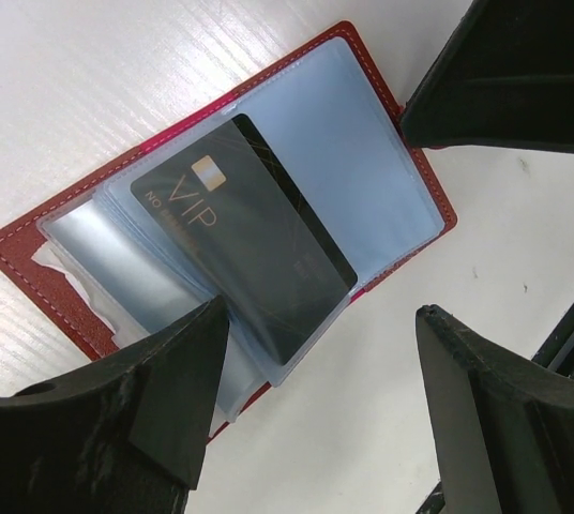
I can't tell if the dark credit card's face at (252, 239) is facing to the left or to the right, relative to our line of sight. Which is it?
To the right.
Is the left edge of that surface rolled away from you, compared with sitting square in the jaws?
No.
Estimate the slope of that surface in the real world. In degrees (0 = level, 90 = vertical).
19°.
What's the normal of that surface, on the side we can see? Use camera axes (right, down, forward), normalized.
[0.45, -0.08, -0.89]
